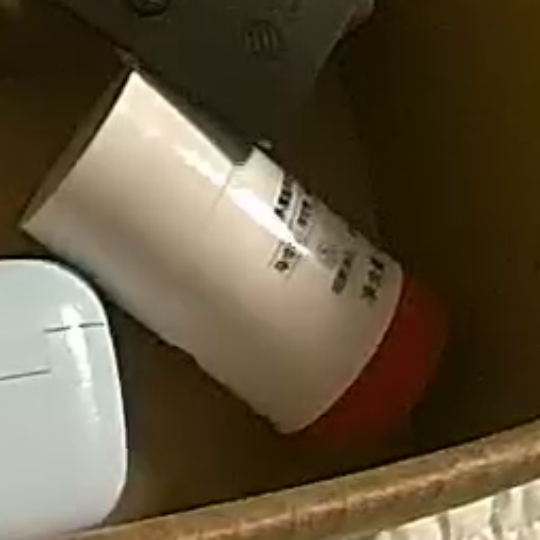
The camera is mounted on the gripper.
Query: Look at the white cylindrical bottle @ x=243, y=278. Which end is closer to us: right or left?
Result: left
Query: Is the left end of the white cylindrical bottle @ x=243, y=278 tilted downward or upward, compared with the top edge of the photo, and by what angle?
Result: up by 37°
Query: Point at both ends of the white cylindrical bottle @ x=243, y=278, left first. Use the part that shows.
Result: x=68, y=149 and x=413, y=410
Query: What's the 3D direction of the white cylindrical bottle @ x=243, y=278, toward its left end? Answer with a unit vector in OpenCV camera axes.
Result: x=-0.80, y=-0.57, z=-0.16
